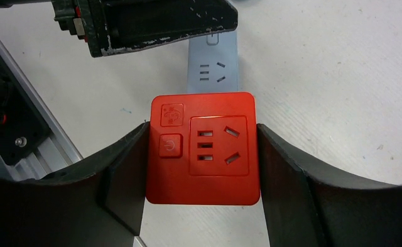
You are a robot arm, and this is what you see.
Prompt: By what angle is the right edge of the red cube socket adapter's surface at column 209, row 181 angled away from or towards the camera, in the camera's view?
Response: towards the camera by 5°

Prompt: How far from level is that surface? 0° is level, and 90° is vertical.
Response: 6°

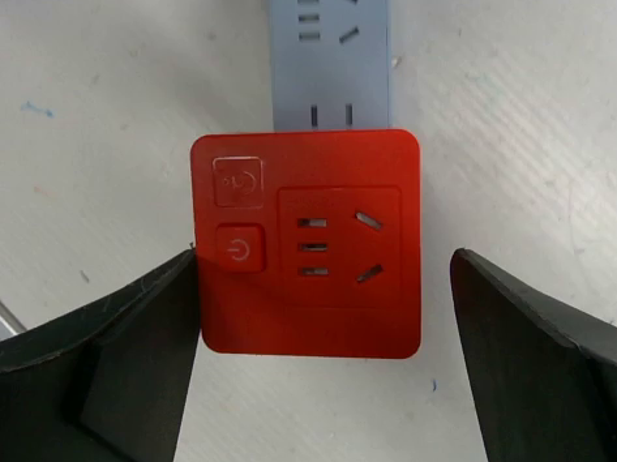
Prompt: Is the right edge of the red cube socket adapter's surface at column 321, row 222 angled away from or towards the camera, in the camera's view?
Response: towards the camera

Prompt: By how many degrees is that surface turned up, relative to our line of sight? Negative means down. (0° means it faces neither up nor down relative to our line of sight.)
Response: -9

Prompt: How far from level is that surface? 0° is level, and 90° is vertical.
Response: 0°

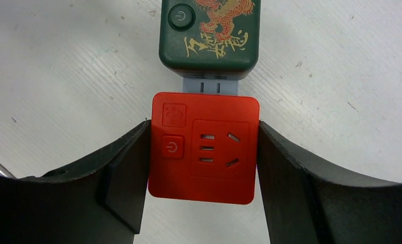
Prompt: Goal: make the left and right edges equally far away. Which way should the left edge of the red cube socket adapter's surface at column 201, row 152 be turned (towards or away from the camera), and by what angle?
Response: turn it towards the camera by 4°

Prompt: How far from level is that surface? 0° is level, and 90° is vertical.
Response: 7°

